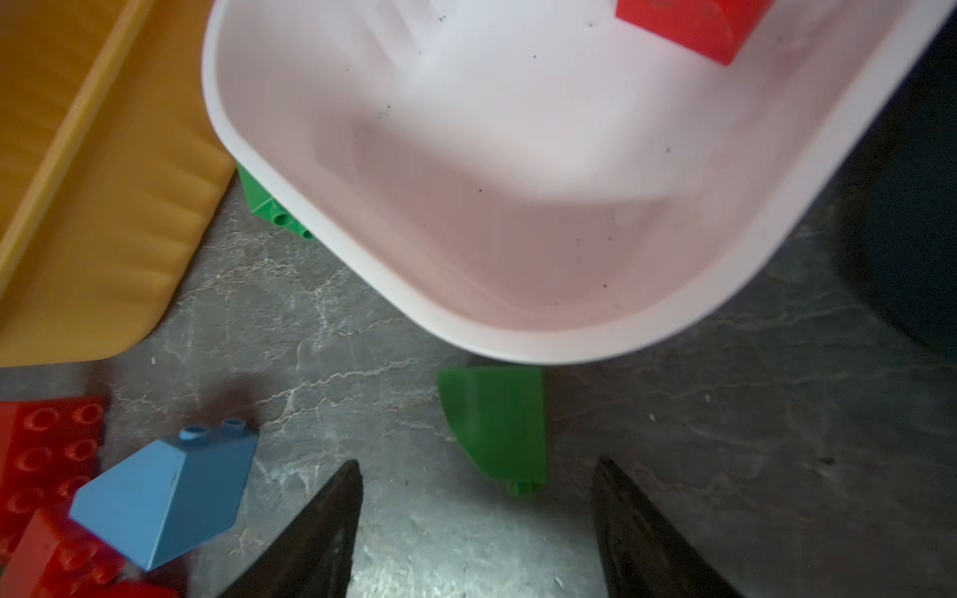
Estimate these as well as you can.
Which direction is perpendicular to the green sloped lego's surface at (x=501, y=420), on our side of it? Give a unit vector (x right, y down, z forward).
x=-0.22, y=-0.15, z=-0.96
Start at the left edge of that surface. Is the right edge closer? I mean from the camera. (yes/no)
yes
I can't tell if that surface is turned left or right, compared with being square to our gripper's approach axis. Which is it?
left
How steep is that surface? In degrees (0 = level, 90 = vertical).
2 deg
